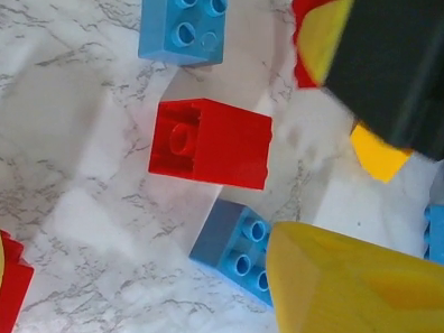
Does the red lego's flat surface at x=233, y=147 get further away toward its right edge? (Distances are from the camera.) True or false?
true

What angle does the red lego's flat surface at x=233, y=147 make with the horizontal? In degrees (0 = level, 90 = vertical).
1°

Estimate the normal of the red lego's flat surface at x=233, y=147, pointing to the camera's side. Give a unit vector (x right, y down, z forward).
(0.66, 0.07, -0.75)

